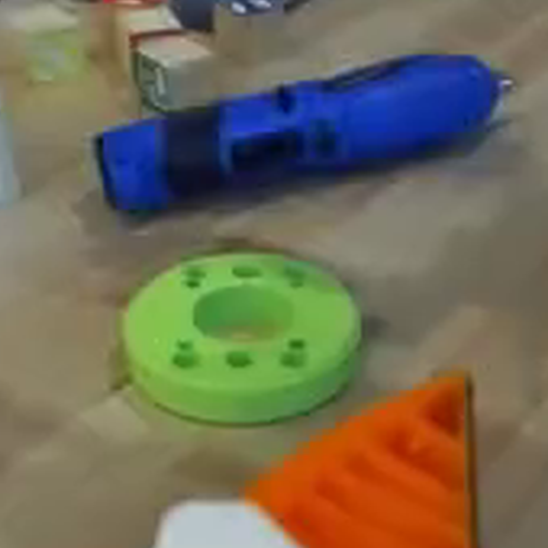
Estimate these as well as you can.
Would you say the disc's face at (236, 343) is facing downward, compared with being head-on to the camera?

no

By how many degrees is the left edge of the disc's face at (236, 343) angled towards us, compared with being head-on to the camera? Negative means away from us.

-5

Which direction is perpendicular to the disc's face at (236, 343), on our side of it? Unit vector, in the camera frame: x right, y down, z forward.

(-0.03, -0.82, -0.57)

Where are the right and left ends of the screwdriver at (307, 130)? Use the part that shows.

(507, 82) and (100, 179)

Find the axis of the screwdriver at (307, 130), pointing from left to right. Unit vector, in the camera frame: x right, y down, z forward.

(0.93, -0.27, 0.24)

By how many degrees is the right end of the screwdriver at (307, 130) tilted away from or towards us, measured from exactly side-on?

18 degrees away from us

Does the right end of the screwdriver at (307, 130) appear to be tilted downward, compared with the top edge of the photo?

no

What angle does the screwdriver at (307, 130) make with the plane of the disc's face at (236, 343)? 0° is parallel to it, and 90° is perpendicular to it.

4 degrees

